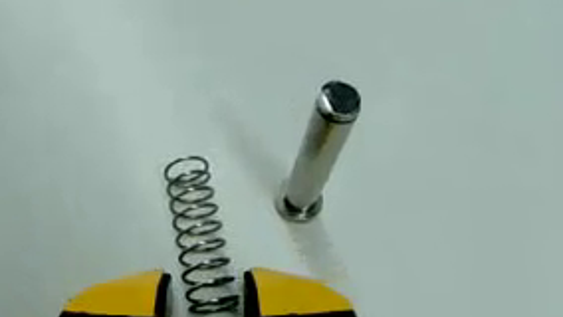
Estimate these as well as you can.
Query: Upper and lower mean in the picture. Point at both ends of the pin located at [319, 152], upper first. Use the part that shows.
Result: [345, 82] and [291, 221]
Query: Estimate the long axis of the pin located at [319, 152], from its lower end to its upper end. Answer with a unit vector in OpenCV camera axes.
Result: (0.14, -0.53, -0.84)
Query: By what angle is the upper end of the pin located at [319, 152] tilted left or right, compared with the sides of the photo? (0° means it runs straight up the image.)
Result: 21° right
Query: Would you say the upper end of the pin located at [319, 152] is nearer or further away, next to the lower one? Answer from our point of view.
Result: Nearer
